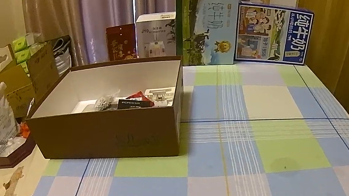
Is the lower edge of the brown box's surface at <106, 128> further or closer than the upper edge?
Further.

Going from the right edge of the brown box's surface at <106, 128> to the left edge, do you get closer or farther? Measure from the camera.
Farther.

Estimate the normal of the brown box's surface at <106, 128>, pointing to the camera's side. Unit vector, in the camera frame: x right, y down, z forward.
(-0.08, 0.52, -0.85)

